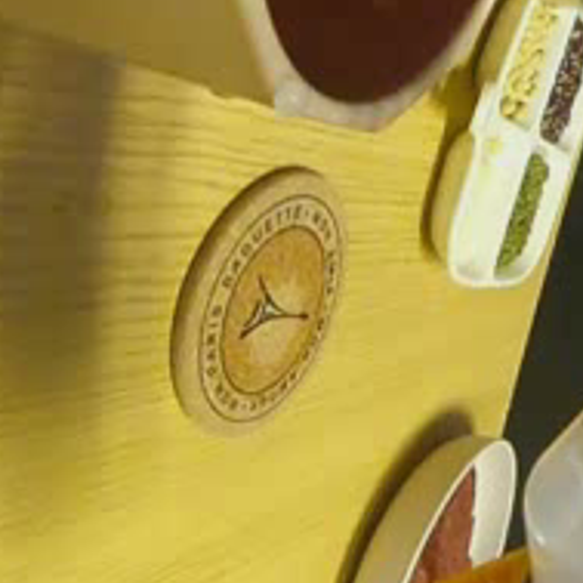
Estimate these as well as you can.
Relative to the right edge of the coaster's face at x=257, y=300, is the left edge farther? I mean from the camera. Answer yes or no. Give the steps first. Normal (right, down, forward): [0.81, 0.26, -0.52]
Result: No
